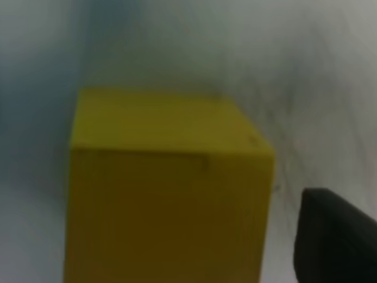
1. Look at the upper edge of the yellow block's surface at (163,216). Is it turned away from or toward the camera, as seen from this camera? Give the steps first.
Normal (right, down, forward): (0.18, 0.31, -0.94)
Result: Toward the camera.
